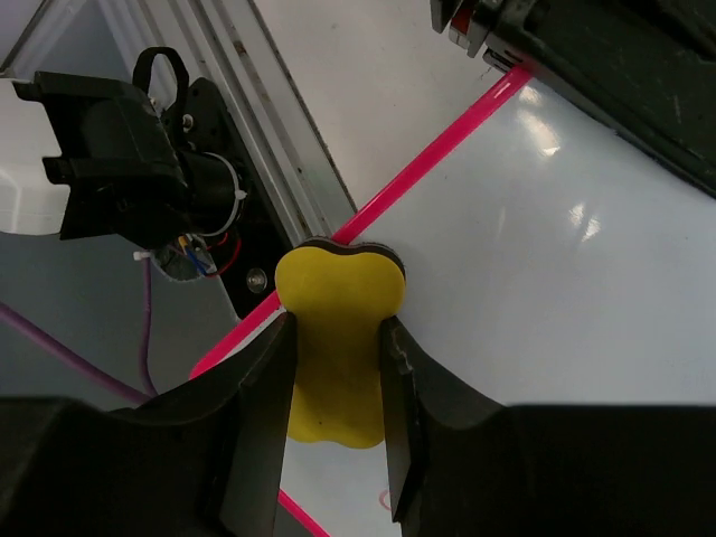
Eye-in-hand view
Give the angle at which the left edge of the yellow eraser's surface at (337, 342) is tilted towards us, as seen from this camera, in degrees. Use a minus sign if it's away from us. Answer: -7
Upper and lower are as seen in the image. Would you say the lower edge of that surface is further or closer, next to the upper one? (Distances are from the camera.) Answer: further
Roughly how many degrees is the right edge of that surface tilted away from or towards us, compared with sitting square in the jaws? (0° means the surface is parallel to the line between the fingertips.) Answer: 4 deg towards us
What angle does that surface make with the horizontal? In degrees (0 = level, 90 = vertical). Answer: 27 deg
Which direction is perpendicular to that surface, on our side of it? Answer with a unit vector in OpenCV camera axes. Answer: x=-0.07, y=0.28, z=-0.96
